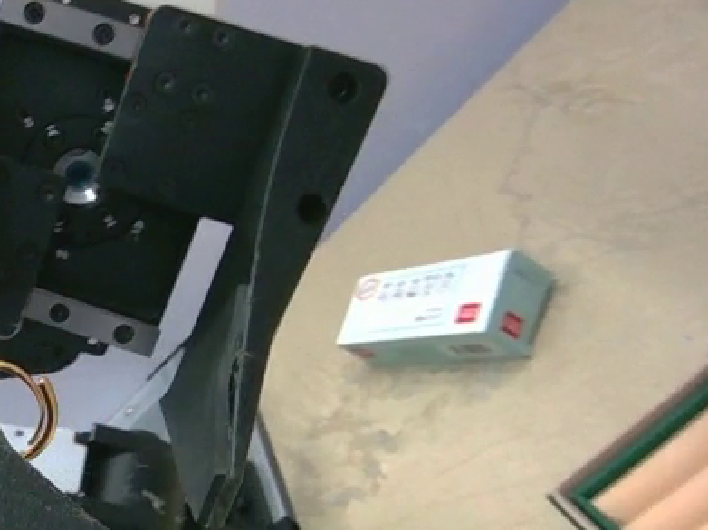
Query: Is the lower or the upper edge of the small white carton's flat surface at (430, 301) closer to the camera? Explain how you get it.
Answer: Normal (right, down, forward): [-0.67, -0.51, -0.54]
Result: The lower edge.
